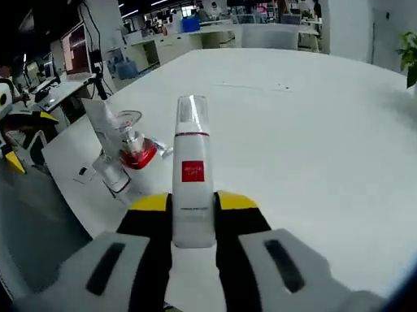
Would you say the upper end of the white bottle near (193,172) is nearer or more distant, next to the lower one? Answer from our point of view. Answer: more distant
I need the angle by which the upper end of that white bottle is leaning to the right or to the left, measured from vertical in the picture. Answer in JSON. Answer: {"direction": "none", "degrees": 0}
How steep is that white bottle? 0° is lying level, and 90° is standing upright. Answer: 19°
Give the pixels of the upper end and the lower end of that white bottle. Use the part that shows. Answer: (192,95) and (193,247)
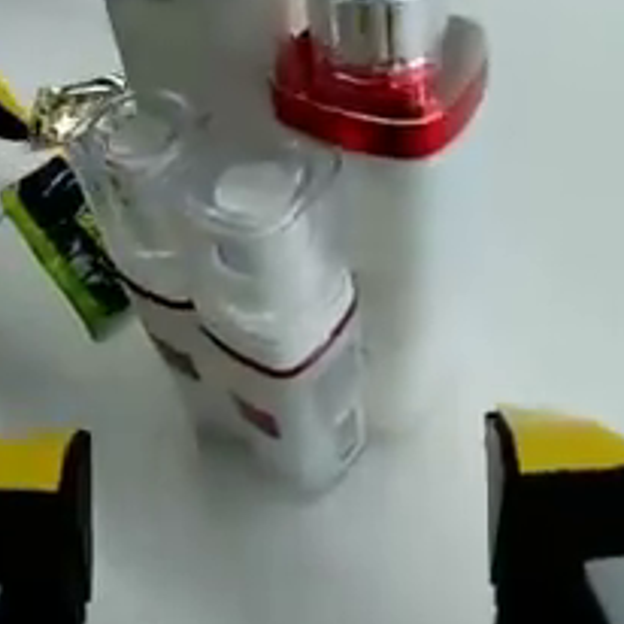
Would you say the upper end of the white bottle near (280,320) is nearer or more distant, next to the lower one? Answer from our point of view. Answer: nearer
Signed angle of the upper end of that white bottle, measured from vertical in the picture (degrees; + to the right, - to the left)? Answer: -11
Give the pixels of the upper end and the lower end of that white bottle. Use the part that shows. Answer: (246,147) and (315,492)
